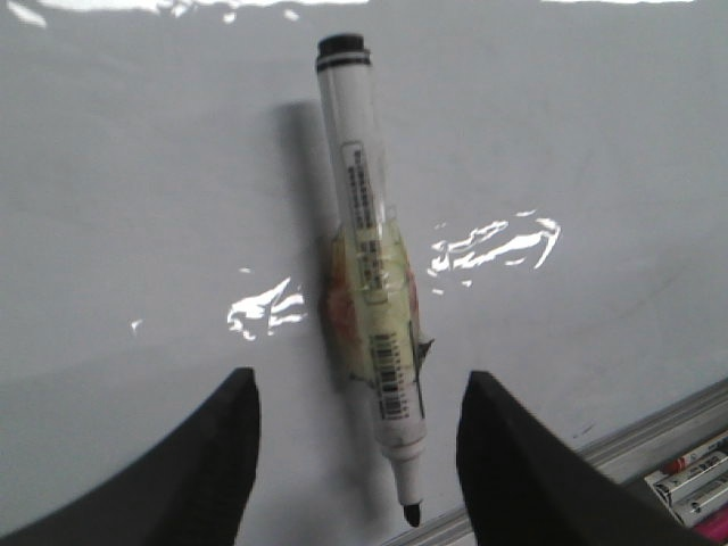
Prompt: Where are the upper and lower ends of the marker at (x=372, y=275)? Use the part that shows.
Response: (x=335, y=35) and (x=411, y=526)

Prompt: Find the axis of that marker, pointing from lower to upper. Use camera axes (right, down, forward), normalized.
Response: x=-0.15, y=-0.98, z=-0.13

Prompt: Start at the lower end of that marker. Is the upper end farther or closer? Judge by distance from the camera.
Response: closer

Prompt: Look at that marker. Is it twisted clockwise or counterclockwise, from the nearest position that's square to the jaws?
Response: counterclockwise

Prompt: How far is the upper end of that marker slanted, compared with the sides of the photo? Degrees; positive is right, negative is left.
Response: -9

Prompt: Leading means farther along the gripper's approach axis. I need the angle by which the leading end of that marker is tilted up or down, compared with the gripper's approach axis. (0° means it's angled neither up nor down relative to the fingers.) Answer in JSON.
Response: {"direction": "up", "degrees": 74}

